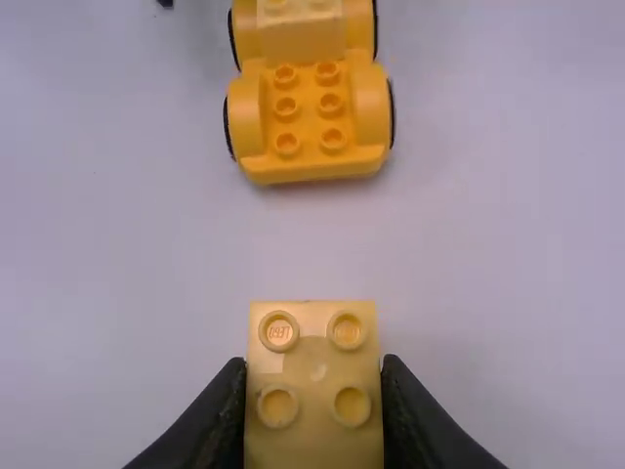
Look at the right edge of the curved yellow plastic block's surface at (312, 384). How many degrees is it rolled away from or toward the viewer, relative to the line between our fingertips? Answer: 1 degree away
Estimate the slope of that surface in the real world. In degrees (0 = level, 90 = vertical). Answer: 6 degrees
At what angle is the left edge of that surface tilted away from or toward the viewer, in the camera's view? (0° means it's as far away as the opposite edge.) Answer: 0 degrees
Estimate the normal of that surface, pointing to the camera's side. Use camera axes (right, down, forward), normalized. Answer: x=0.00, y=-0.34, z=-0.94
